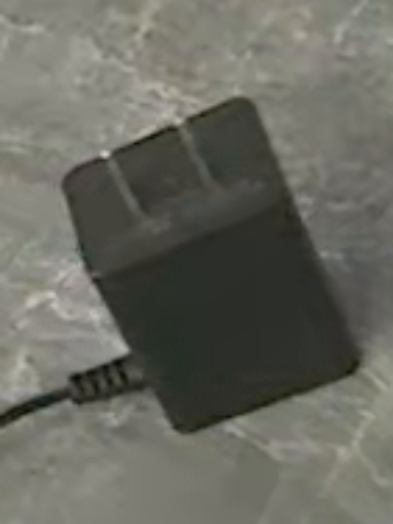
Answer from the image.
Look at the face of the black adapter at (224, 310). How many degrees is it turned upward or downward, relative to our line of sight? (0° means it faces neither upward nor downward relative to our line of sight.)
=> 47° down
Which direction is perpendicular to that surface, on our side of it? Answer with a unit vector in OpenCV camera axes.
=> (0.23, 0.69, -0.68)
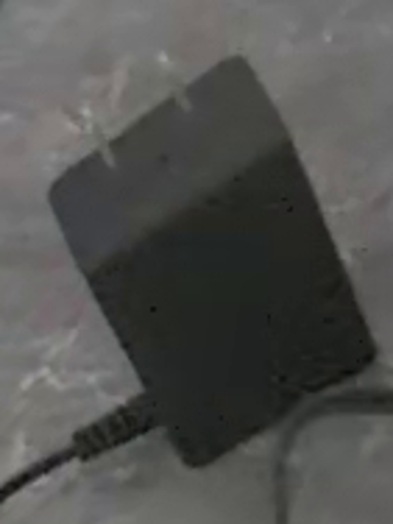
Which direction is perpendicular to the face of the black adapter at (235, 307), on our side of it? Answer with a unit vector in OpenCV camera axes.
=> (0.32, 0.54, -0.78)
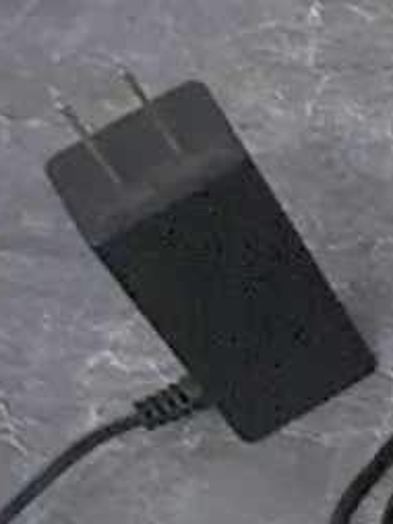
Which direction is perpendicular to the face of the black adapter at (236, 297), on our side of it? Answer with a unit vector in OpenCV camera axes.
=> (0.27, 0.48, -0.83)
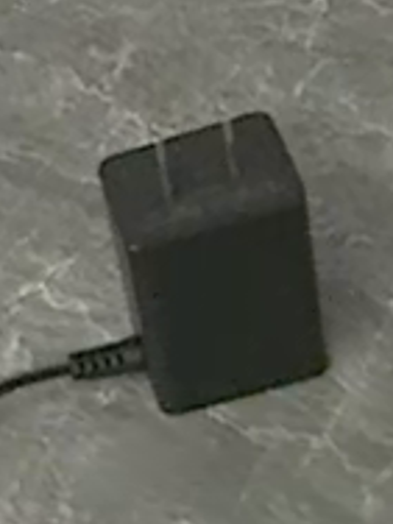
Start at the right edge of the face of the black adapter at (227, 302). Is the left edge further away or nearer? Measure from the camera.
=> nearer
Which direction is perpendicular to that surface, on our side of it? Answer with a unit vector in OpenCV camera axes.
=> (0.26, 0.66, -0.71)
